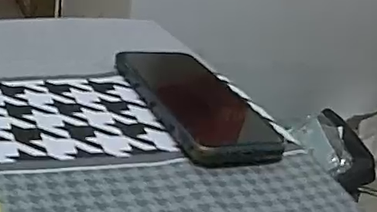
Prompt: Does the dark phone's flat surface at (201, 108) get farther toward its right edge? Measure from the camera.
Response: yes

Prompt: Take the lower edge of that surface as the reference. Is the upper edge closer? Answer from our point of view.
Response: no

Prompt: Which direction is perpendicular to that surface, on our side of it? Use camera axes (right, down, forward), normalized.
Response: (0.18, -0.88, -0.43)

